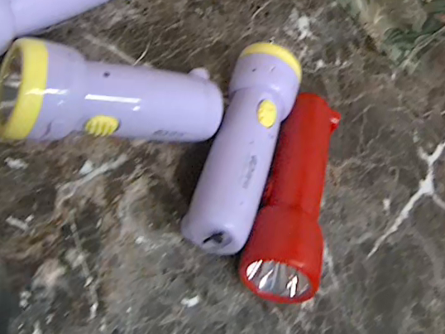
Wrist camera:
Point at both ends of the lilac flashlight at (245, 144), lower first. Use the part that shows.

(211, 253) and (276, 45)

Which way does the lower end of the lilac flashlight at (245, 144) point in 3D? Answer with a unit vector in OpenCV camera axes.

x=-0.30, y=0.83, z=-0.46

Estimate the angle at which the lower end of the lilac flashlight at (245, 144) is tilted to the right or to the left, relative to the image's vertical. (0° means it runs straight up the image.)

left by 17 degrees

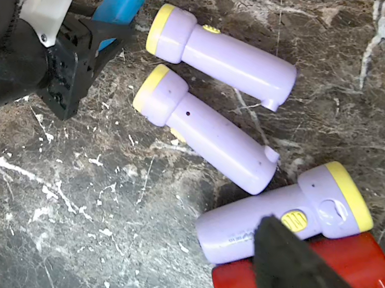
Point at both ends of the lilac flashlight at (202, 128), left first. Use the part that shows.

(144, 82) and (270, 180)

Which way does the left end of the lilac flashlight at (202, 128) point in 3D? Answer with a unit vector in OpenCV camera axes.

x=-0.80, y=-0.59, z=-0.09

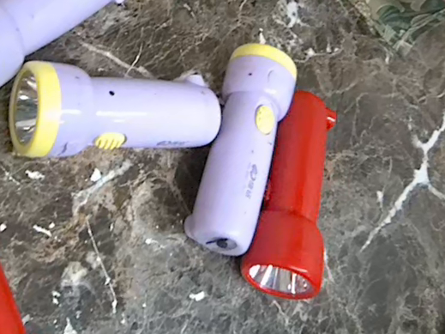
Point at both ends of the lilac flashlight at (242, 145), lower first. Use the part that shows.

(212, 249) and (270, 46)

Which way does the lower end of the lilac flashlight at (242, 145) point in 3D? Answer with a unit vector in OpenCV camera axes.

x=-0.30, y=0.88, z=-0.38

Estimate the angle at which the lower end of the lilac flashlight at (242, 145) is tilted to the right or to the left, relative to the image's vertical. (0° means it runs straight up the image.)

left by 16 degrees

